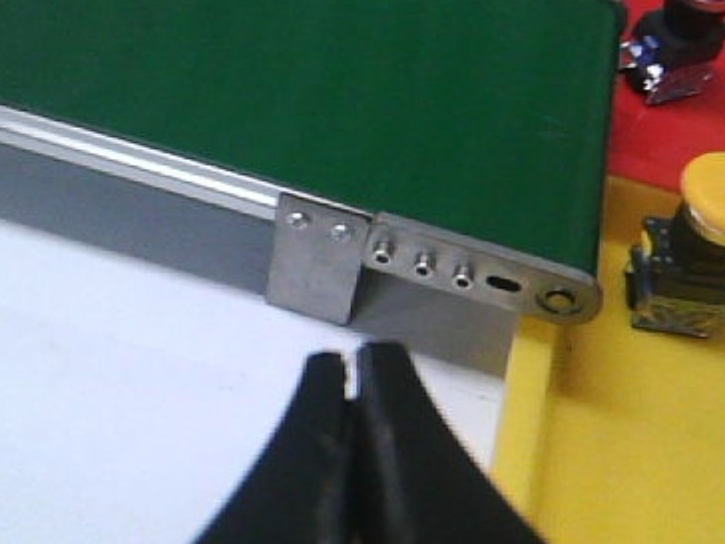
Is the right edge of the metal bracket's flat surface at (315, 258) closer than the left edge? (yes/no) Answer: yes
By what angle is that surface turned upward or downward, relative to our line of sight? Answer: 52 deg downward
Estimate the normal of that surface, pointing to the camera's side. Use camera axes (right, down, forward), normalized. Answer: (-0.24, 0.77, -0.59)
